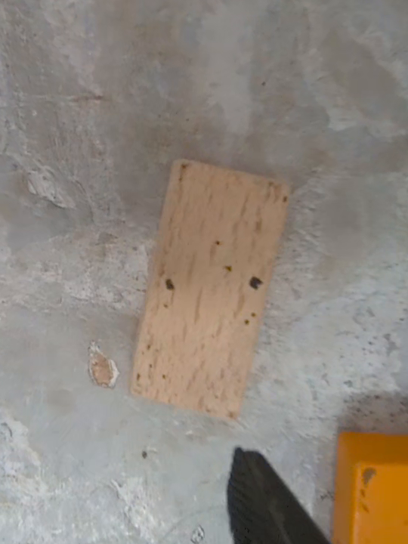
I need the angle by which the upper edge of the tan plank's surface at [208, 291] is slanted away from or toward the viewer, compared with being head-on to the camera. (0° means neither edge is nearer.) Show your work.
Normal (right, down, forward): [0.10, 0.22, -0.97]
Result: 15 deg toward
